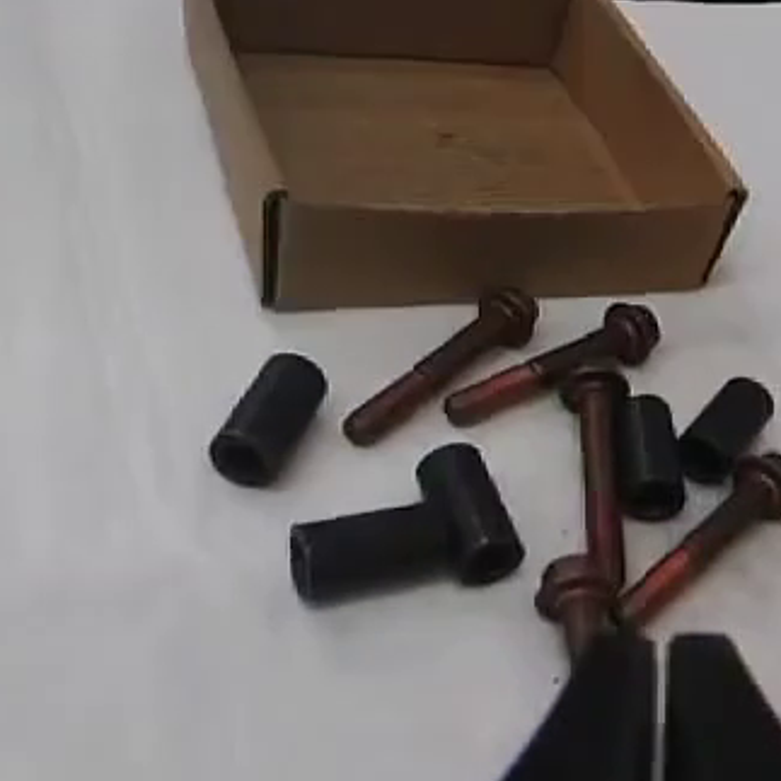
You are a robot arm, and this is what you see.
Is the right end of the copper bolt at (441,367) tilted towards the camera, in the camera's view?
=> no
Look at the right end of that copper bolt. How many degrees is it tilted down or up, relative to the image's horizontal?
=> up by 38°
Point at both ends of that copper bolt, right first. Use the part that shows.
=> (531,297) and (349,439)
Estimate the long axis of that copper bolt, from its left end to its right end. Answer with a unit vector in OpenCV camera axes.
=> x=0.66, y=-0.52, z=0.54
